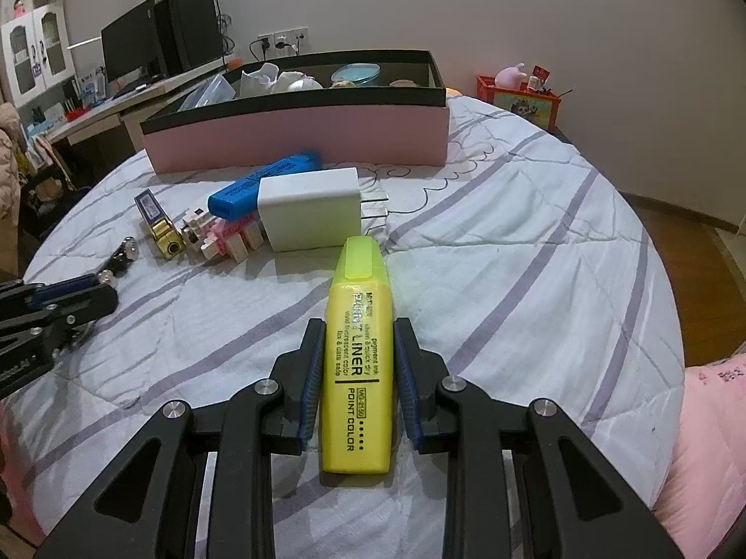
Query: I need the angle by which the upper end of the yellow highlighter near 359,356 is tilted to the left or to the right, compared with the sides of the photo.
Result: 1° to the right
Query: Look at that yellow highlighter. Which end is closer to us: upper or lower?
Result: The lower end
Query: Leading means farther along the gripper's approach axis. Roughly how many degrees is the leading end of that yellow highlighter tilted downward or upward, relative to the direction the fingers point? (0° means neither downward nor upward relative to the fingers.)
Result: 32° upward
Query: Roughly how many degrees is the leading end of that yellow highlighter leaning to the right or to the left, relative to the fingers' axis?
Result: 1° to the right
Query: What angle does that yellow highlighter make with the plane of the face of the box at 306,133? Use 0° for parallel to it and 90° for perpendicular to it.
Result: 79°
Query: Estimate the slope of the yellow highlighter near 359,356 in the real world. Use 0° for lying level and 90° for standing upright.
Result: 4°
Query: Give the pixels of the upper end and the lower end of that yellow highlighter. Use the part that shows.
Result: 360,236 and 357,473
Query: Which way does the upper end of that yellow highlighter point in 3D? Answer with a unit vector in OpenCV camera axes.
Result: x=-0.02, y=-0.79, z=0.61
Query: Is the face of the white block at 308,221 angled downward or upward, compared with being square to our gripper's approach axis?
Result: Downward
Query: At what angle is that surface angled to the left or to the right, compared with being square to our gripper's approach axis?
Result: 6° to the right
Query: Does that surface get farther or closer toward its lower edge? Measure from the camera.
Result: Farther
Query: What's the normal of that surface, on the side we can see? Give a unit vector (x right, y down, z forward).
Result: x=0.13, y=0.76, z=-0.63
